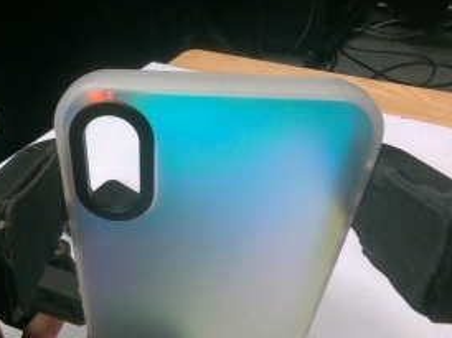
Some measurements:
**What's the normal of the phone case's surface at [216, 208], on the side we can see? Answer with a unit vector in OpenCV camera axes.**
(0.11, 0.53, -0.84)

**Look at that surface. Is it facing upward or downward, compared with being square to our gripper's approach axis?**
downward

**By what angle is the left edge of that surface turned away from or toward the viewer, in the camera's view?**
toward the viewer by 6°

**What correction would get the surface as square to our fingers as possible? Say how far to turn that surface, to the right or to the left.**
turn it to the right by 2°

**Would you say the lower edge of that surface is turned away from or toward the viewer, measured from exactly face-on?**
away from the viewer

